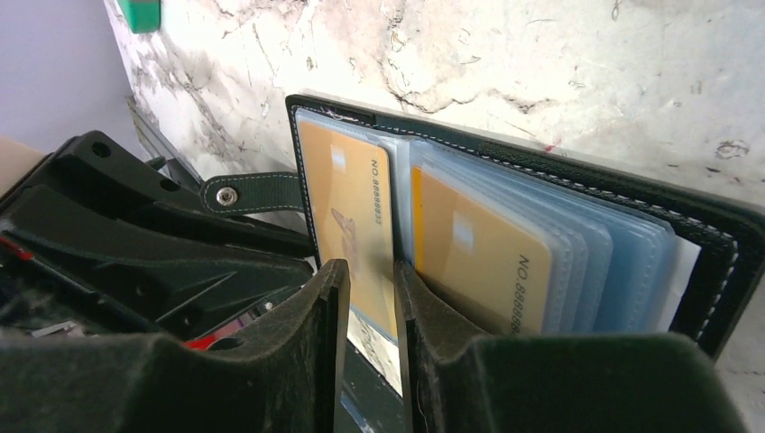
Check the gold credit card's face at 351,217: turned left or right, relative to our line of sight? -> Left.
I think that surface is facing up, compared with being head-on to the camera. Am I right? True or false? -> False.
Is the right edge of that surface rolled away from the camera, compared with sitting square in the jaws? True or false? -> False.
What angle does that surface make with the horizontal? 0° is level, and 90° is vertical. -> 2°.
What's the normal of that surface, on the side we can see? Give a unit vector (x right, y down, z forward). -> [-0.76, 0.37, -0.54]
